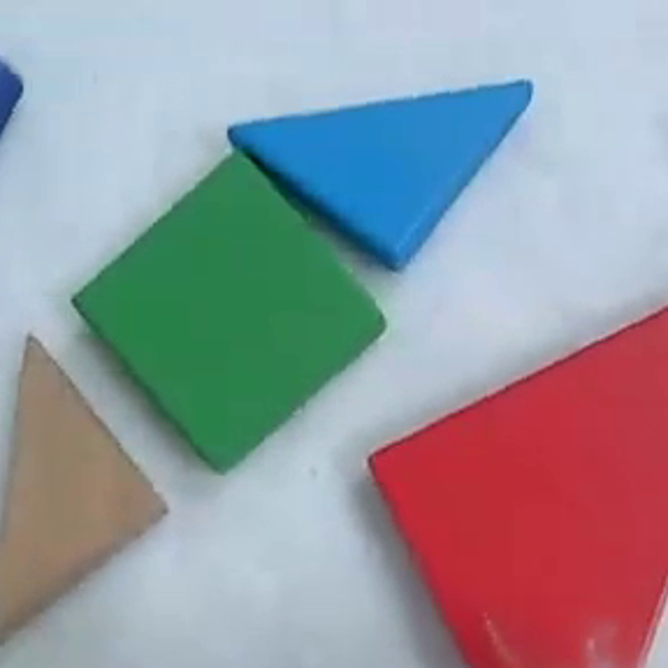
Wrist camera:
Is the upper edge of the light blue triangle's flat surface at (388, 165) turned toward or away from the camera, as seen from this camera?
Away from the camera.
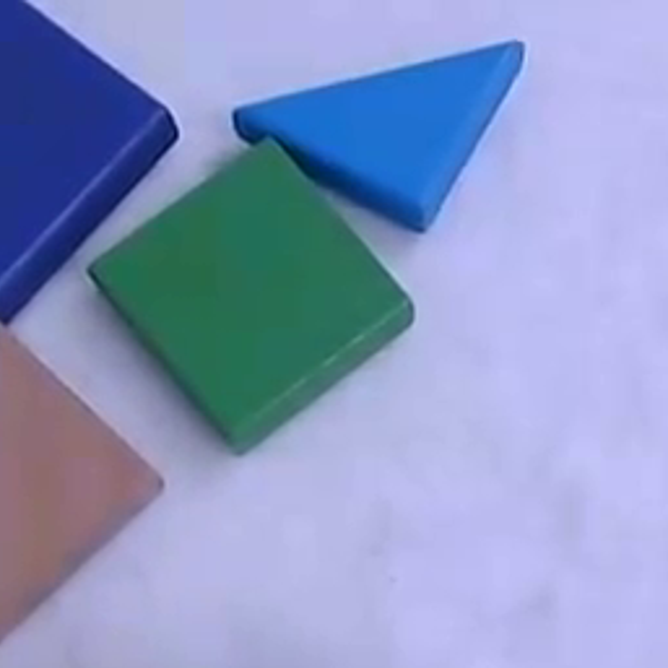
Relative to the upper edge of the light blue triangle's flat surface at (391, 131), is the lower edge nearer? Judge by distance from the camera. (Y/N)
Y
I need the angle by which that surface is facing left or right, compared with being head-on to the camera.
4° left.
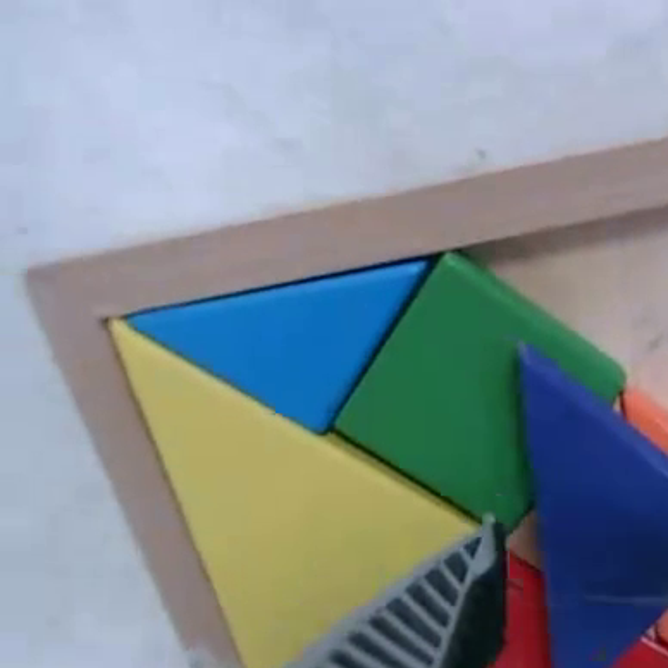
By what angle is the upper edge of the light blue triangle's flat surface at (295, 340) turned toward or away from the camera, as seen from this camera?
12° toward the camera.
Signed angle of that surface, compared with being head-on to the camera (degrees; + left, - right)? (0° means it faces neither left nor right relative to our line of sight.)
16
